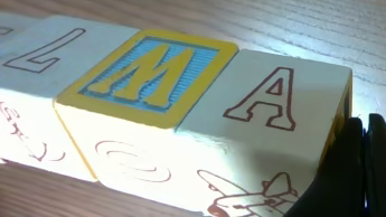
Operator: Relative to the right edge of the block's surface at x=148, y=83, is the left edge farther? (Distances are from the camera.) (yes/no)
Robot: Yes.
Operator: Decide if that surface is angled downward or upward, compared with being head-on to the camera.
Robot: Up.
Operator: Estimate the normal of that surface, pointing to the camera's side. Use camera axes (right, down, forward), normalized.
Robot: (-0.30, -0.66, -0.69)
